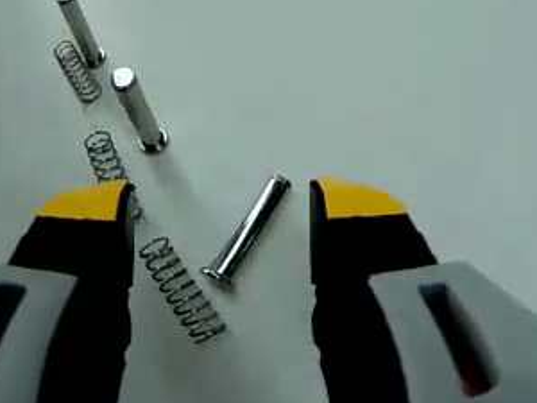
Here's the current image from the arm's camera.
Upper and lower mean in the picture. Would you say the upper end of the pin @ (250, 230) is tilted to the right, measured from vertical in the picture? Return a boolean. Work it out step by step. Ends: upper (283, 177); lower (214, 280)
Result: true
